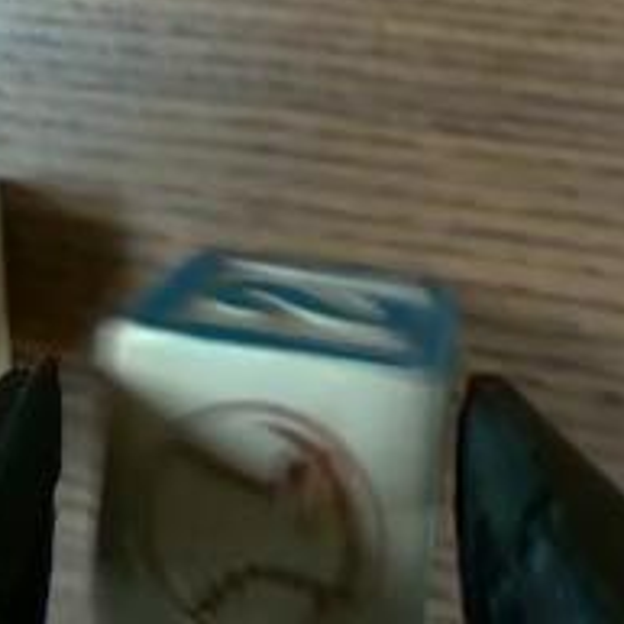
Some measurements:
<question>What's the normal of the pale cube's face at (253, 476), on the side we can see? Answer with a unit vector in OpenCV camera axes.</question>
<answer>x=-0.03, y=0.19, z=-0.98</answer>
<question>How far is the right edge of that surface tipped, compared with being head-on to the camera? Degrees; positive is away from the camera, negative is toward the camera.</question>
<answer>-5</answer>
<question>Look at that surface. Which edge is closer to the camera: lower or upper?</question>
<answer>The upper edge.</answer>
